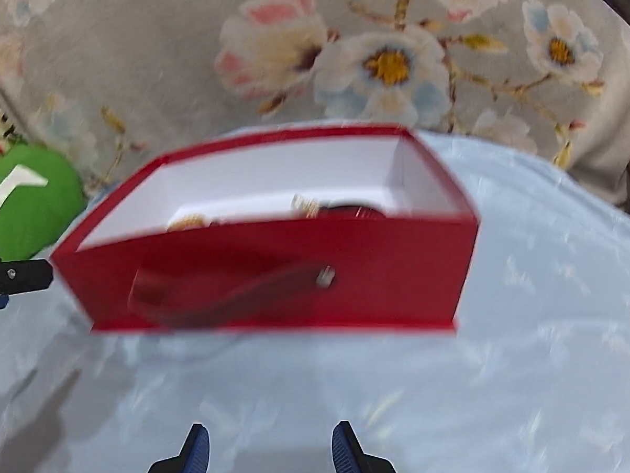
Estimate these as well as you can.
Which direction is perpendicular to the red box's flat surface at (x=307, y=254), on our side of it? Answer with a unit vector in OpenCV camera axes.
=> [-0.06, 0.52, -0.85]
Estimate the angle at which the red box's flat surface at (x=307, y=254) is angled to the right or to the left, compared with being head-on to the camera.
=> 5 deg left.
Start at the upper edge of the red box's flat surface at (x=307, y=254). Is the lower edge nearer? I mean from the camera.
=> No.
